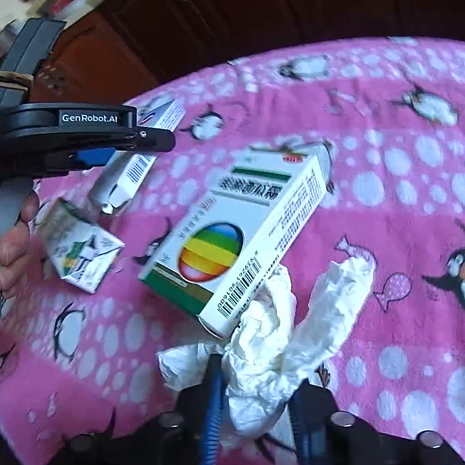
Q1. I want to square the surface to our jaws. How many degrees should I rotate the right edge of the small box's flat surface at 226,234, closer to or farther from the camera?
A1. turn it 20° farther from the camera

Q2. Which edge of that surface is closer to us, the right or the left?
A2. the right edge

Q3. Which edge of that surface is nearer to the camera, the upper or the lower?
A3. the lower edge

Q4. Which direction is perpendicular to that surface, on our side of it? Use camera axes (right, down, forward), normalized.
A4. x=-0.38, y=-0.64, z=-0.67

